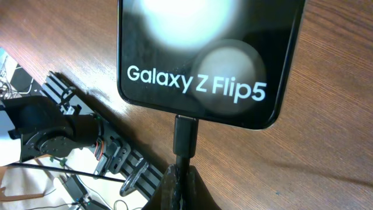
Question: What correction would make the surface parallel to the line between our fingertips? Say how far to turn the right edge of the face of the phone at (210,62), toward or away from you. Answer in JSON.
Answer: {"turn": "away", "degrees": 19}

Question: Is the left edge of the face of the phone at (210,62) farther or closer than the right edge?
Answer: farther

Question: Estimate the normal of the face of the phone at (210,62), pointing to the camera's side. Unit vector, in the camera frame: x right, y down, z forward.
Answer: x=-0.33, y=0.19, z=-0.92

